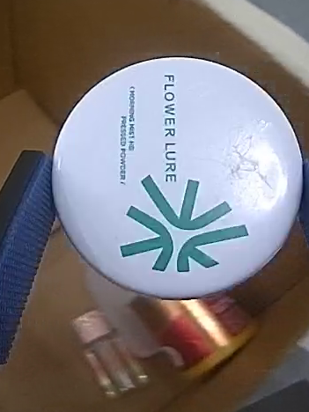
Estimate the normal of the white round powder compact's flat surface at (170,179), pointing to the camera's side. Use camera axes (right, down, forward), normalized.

[-0.03, -0.16, -0.99]

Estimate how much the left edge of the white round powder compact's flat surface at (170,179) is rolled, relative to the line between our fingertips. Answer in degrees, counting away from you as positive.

1

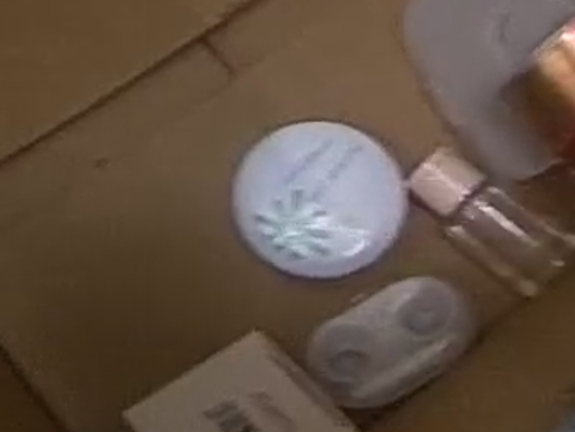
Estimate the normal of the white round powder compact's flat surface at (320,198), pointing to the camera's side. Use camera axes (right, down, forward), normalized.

[-0.04, -0.06, -1.00]

